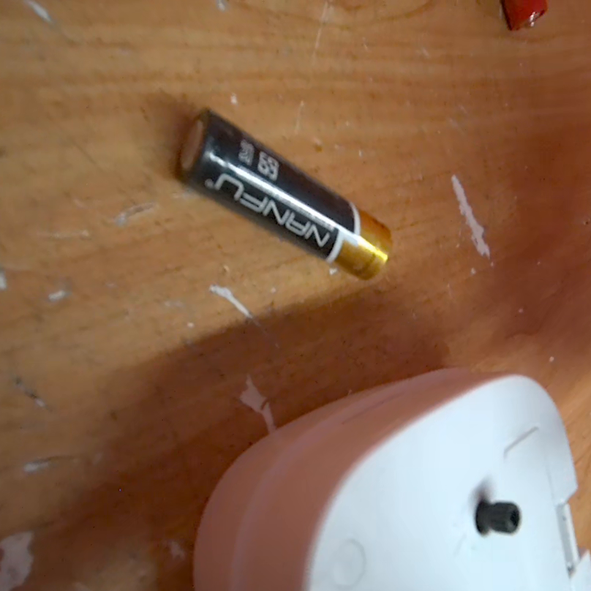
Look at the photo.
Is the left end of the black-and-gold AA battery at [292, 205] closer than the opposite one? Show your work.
Ends: left [185, 143]; right [386, 260]
Axis, right to left (right, down, forward): (-0.82, -0.33, -0.47)
Result: Yes.
